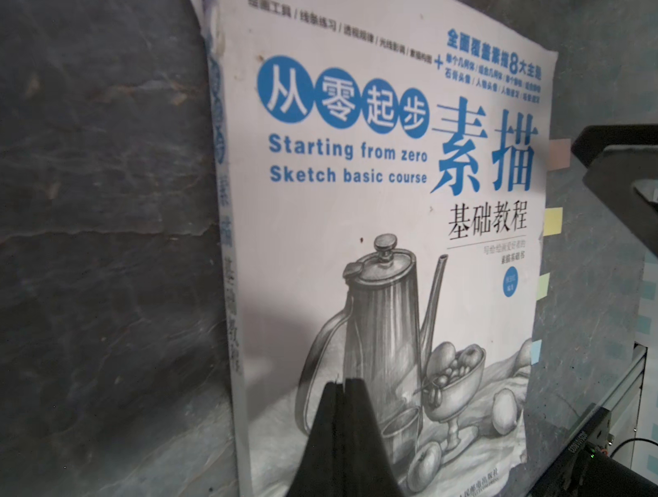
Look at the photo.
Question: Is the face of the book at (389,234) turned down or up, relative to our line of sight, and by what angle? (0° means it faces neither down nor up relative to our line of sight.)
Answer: Down by 9 degrees

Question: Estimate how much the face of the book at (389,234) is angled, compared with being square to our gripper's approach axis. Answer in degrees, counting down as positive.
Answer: -18

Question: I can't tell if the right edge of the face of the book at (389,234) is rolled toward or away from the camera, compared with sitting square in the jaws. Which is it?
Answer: Away

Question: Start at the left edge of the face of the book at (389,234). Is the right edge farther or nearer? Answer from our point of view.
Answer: Farther

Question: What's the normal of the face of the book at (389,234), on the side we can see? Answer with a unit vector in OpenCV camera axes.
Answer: x=0.46, y=0.16, z=-0.87

